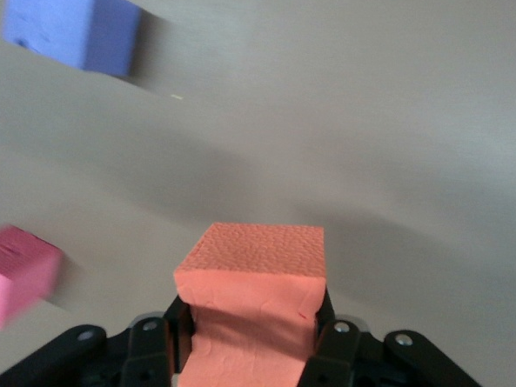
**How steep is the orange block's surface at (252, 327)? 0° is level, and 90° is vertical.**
5°

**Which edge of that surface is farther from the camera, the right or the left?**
The left edge

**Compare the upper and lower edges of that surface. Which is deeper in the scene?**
The lower edge

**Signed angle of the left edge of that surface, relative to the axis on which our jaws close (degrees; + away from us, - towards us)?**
4

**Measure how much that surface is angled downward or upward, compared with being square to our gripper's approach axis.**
7° downward

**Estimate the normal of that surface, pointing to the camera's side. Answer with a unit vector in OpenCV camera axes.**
(-0.12, 0.24, -0.96)

